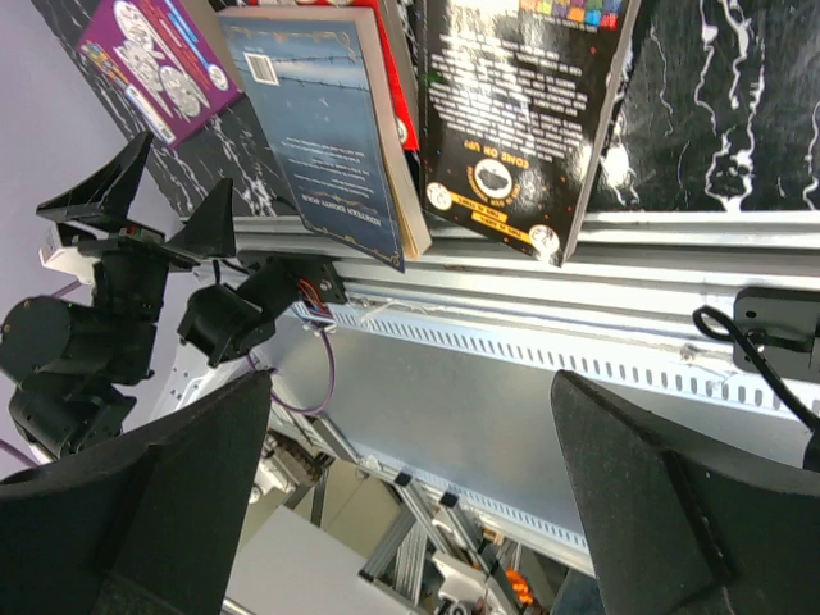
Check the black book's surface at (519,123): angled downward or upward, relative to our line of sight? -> downward
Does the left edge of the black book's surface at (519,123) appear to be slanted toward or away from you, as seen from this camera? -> away from me
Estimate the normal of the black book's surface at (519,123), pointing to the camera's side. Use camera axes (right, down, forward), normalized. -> (-0.59, 0.61, -0.53)
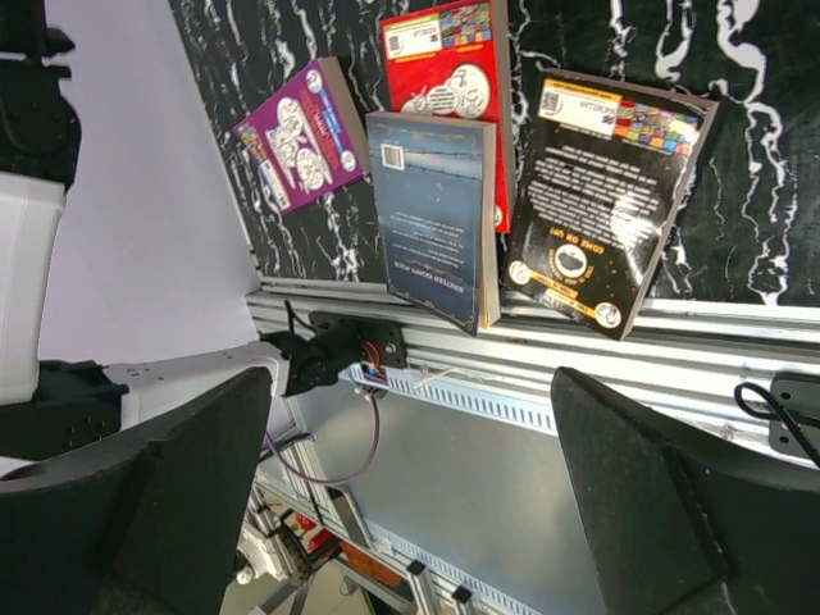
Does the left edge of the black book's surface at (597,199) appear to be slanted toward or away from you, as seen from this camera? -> away from me
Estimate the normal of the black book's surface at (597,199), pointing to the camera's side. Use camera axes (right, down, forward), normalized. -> (-0.69, 0.38, -0.62)
